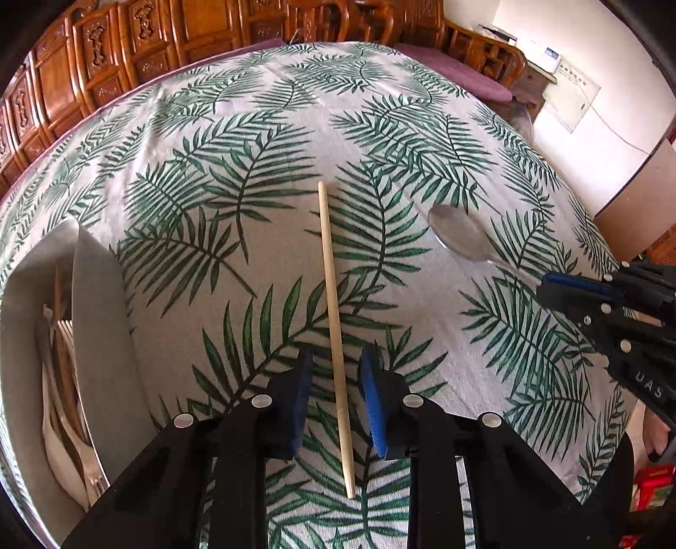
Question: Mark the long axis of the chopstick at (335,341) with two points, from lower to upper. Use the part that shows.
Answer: (351,498) and (321,181)

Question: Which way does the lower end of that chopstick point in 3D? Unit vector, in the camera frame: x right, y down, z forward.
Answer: (0.09, 0.90, -0.43)

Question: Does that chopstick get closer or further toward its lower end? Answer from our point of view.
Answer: Closer.

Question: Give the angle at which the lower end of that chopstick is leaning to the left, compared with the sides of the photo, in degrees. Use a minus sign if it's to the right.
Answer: -5

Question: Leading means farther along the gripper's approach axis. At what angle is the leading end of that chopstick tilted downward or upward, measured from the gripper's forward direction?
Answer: Upward by 52 deg.

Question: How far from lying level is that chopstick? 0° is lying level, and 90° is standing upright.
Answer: 0 deg.

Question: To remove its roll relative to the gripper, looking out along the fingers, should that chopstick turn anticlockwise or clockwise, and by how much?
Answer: Turn it clockwise by 7 deg.

